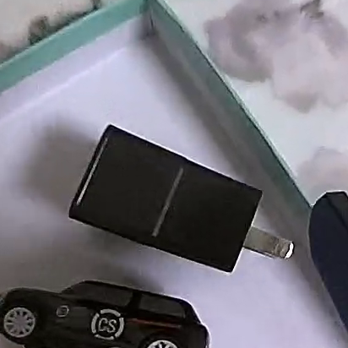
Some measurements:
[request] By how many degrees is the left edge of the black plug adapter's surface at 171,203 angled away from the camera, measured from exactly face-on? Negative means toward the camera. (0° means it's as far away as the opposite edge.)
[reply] 0
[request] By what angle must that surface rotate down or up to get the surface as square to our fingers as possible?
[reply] turn it 36° down
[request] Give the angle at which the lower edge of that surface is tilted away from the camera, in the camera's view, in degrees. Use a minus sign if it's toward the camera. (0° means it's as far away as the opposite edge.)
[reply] -5
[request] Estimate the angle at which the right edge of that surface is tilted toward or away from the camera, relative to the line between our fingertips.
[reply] 4° toward the camera
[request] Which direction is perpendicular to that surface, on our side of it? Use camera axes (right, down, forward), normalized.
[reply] [0.01, -0.14, -0.99]
